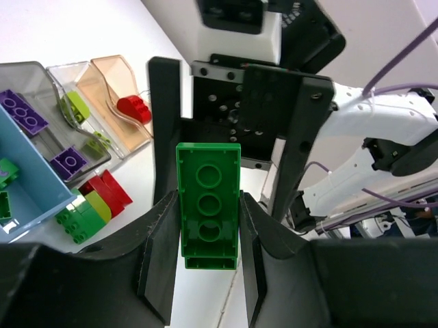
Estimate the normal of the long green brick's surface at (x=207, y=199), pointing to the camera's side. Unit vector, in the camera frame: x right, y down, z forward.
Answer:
(-0.06, 0.26, -0.96)
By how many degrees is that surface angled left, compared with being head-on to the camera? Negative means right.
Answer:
6
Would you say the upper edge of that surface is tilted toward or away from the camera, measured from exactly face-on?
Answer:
Toward.
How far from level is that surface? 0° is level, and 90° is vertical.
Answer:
70°.
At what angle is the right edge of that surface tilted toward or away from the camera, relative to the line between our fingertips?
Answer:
3° toward.
